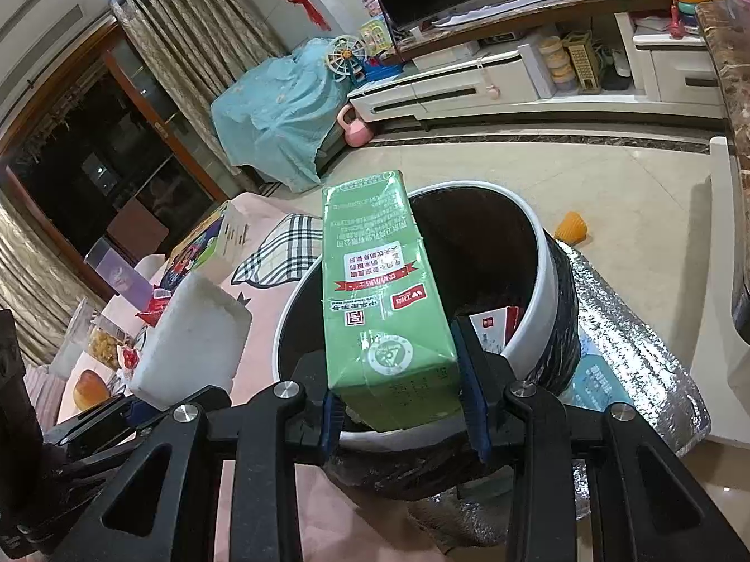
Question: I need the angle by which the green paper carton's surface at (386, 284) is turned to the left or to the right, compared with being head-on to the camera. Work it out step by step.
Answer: Normal (right, down, forward): x=-0.24, y=-0.60, z=-0.77
Result: 15 deg left

